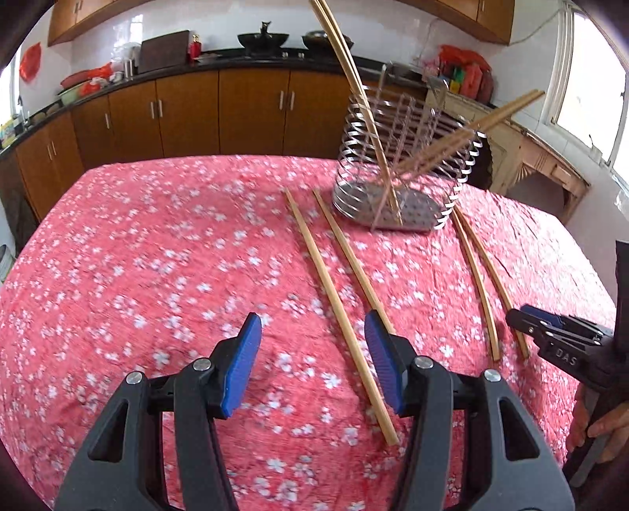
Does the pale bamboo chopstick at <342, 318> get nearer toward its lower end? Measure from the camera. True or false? true
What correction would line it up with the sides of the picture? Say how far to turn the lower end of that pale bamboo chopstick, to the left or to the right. turn it left by 23 degrees
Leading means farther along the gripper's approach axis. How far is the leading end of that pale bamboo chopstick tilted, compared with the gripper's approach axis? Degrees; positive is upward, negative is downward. 33
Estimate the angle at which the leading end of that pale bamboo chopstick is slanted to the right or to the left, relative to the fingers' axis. left by 20 degrees
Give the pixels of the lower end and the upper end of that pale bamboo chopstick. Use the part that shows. <395, 444> and <287, 189>
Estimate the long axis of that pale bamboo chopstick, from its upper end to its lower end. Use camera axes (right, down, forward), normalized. (0.30, 0.72, -0.63)
